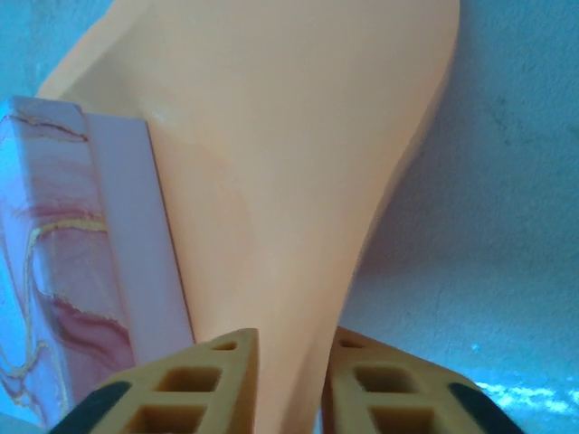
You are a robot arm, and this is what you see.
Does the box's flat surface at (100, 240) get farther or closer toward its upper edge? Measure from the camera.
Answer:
farther
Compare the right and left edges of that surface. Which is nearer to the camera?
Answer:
the left edge
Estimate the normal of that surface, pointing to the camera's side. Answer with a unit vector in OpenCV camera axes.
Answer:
[0.82, -0.21, -0.53]
